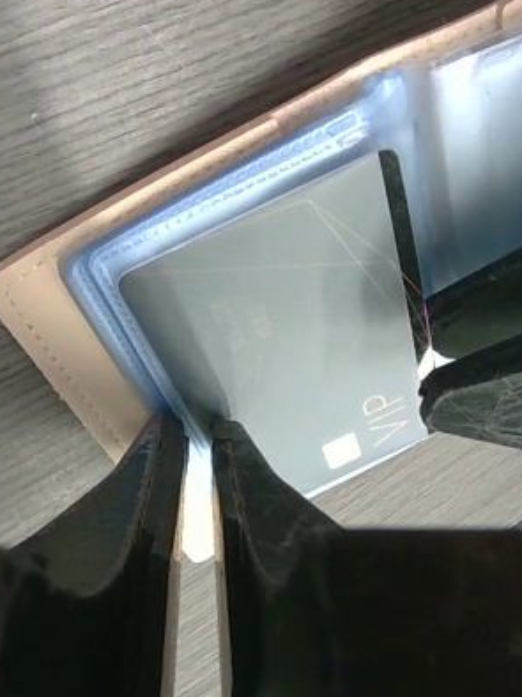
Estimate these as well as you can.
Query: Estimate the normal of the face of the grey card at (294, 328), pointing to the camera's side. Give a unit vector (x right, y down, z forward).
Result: [0.39, 0.50, -0.77]
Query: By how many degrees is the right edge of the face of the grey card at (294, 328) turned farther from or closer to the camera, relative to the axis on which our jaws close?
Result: Farther from the camera by 19 degrees
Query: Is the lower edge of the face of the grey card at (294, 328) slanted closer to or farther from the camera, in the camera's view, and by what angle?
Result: Farther from the camera by 32 degrees
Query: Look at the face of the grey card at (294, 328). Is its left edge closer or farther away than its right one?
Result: Closer
